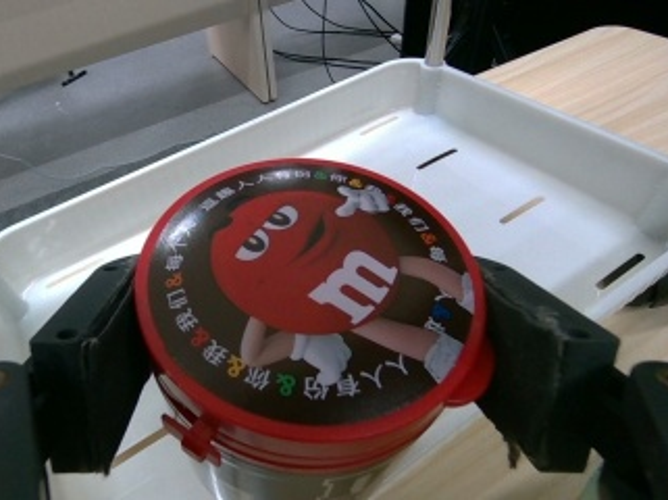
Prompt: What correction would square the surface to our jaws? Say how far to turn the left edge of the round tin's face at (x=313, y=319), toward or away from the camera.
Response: turn it away from the camera by 1°

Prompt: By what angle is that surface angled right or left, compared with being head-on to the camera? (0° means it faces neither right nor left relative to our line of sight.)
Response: right by 8°

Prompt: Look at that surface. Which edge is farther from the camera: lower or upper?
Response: upper

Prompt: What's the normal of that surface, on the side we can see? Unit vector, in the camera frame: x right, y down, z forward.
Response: (0.15, -0.61, -0.78)

